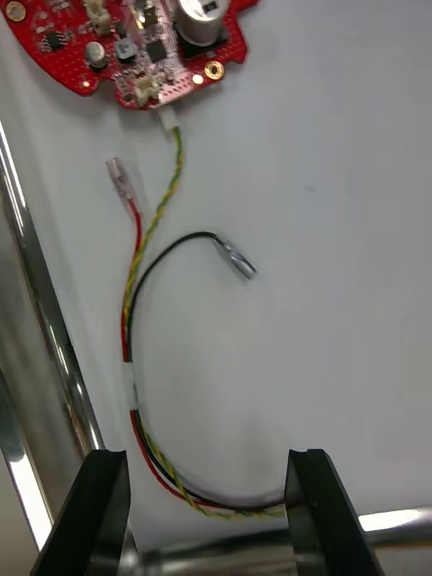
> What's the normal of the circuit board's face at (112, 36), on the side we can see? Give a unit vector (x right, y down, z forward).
x=0.14, y=0.15, z=-0.98
